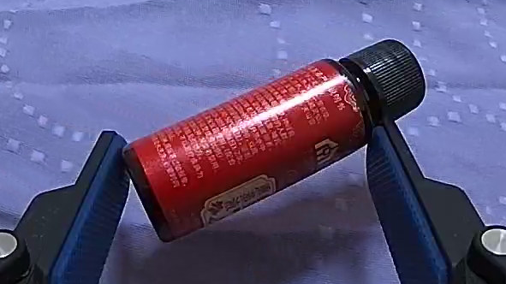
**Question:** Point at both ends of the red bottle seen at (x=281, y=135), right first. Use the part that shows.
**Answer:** (x=416, y=60) and (x=142, y=203)

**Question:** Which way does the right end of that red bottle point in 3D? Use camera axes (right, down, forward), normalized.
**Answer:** x=0.86, y=-0.44, z=0.24

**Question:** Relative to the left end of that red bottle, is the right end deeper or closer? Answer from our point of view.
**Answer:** Deeper

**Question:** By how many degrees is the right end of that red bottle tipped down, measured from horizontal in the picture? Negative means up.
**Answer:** -28

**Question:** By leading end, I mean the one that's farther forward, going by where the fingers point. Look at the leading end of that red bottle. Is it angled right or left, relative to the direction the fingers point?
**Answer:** Right

